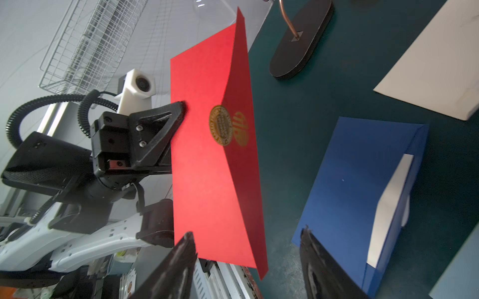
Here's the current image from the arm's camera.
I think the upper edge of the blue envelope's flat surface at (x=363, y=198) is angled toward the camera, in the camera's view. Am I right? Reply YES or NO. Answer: NO
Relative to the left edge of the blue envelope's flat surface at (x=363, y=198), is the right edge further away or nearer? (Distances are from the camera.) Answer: nearer
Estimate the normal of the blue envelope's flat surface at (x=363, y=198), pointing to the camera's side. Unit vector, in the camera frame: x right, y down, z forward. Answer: [-0.70, -0.36, -0.61]
